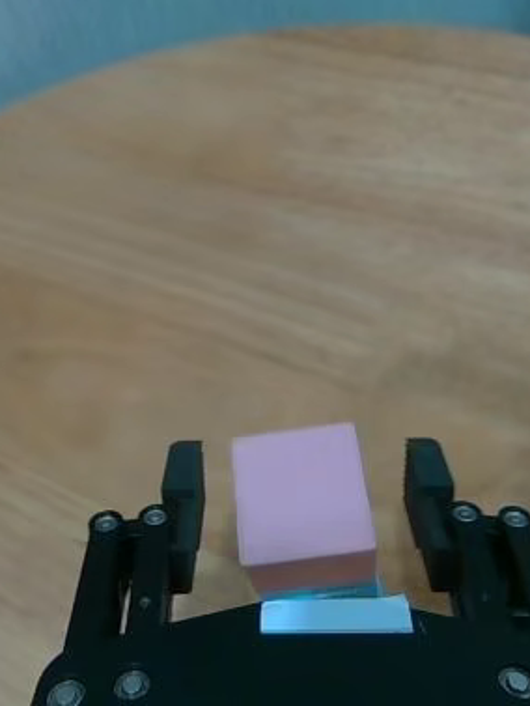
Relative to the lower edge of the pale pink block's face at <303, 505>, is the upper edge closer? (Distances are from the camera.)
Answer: Nope.
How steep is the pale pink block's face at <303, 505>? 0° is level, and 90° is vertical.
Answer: 3 degrees.
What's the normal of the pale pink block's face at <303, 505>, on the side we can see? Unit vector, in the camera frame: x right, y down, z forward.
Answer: x=-0.14, y=-0.54, z=-0.83
